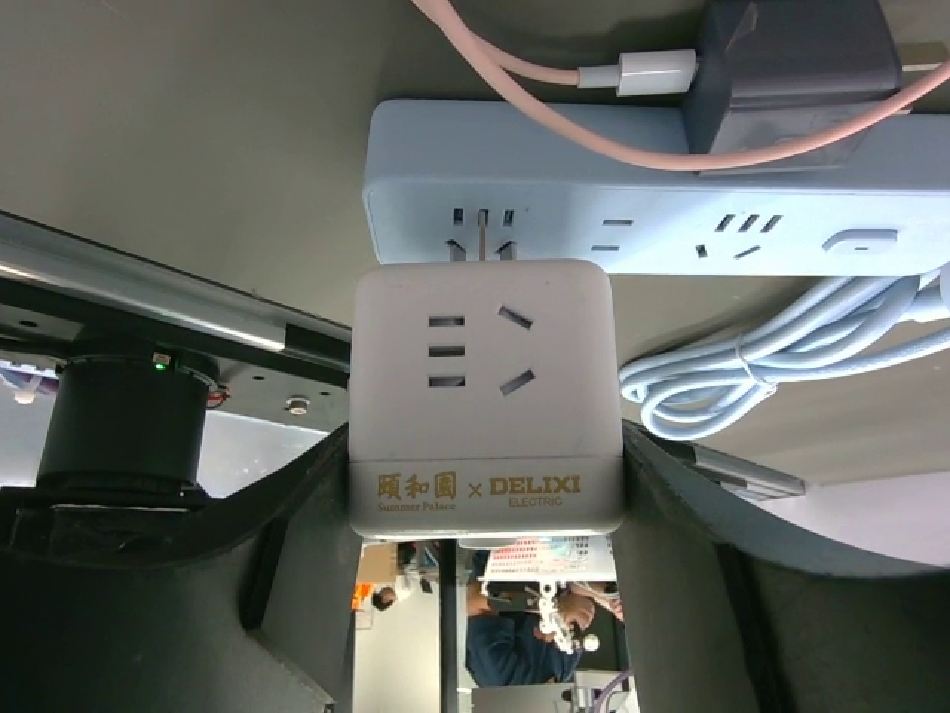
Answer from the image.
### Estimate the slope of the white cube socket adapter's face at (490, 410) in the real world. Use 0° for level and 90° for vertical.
84°

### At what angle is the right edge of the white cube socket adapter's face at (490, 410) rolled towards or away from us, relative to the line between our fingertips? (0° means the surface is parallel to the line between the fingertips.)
1° towards us

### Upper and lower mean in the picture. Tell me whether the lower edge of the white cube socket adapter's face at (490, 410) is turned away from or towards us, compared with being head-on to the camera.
towards us

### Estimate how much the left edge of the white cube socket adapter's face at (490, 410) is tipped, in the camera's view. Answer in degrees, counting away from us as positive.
1

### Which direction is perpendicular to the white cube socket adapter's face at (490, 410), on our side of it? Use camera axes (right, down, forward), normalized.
[-0.05, -0.26, -0.96]

